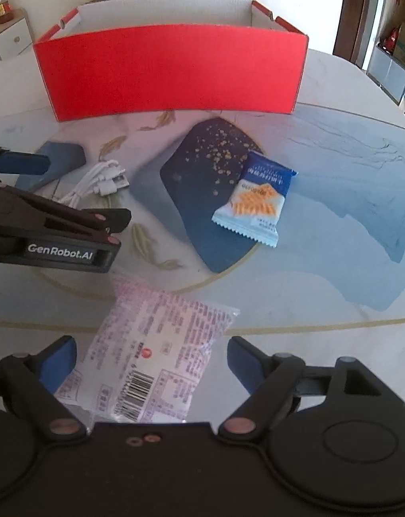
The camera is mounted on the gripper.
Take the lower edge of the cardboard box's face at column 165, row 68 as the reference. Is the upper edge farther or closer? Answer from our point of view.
closer

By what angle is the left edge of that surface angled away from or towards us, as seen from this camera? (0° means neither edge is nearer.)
towards by 2 deg

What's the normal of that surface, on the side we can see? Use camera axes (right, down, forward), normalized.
x=0.07, y=0.89, z=-0.44

